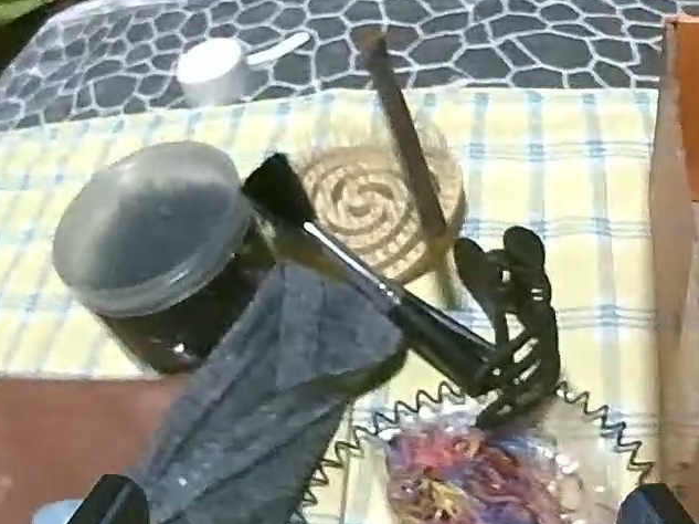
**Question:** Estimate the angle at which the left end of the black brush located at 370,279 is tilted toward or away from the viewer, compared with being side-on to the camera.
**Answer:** Away from the viewer by 5°

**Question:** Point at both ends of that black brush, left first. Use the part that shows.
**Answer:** 249,175 and 490,384

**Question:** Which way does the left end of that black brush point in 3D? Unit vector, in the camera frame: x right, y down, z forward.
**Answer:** x=-0.75, y=-0.65, z=0.12

